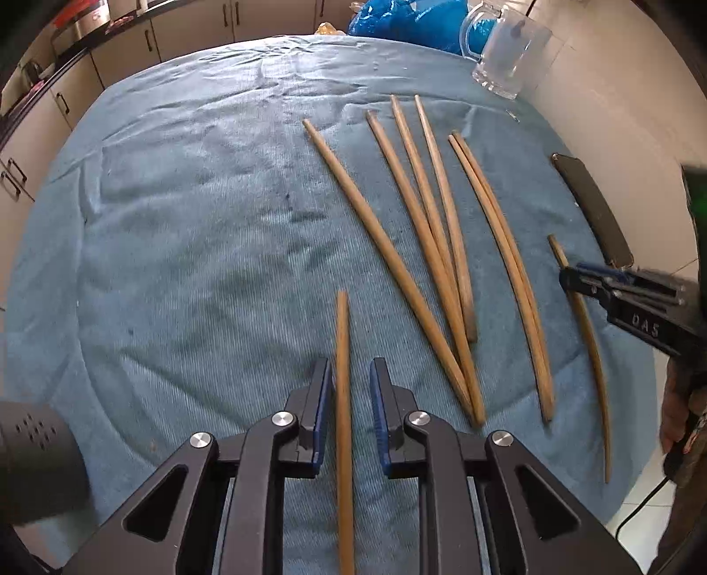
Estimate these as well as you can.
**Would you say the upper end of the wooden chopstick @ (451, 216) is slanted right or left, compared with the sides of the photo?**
left

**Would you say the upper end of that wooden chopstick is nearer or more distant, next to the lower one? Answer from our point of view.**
more distant

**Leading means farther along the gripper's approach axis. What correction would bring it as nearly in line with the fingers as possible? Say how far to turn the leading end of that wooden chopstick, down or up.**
turn it down by 56 deg

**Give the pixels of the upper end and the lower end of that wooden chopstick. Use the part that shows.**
(414, 95) and (471, 342)

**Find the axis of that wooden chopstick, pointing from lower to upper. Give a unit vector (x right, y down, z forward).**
(-0.01, -0.94, 0.35)

